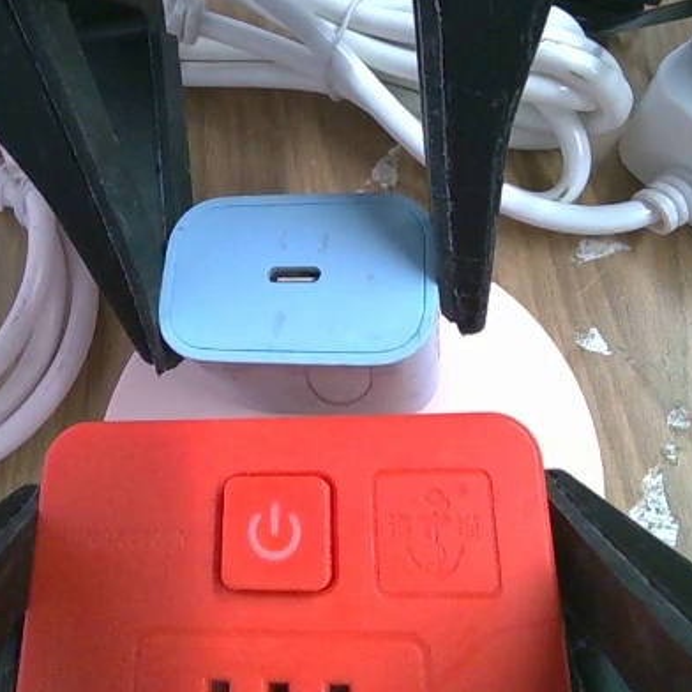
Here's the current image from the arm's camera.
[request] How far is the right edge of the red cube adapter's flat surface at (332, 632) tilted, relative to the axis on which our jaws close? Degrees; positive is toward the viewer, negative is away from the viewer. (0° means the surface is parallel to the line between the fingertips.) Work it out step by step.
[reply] Normal (right, down, forward): (-0.07, -0.29, -0.96)
Line between the fingertips: (1.00, -0.02, 0.08)
Result: 8
